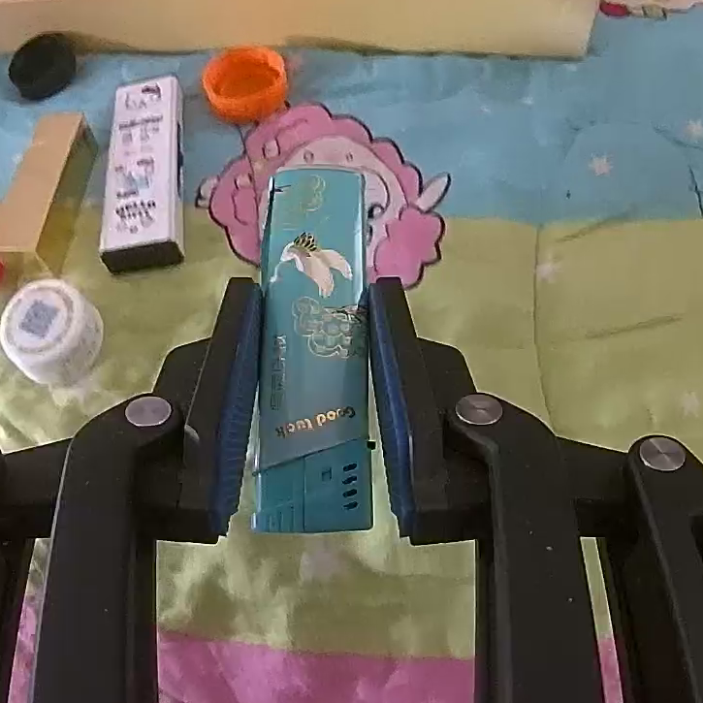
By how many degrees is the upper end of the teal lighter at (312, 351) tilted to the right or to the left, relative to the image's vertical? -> 1° right
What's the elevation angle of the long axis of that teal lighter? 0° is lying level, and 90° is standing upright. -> 11°
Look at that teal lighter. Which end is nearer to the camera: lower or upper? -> Lower
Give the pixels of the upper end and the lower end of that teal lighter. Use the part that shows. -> (314, 168) and (309, 533)
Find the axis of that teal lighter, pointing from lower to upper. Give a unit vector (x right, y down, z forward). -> (-0.01, -0.98, 0.21)
